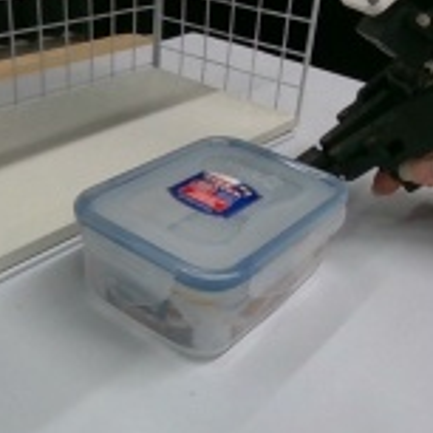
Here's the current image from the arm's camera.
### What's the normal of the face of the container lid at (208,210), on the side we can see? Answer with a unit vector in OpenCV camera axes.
(0.11, -0.85, -0.52)

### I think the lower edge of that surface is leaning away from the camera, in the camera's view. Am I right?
No.

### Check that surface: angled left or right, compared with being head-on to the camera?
Right.

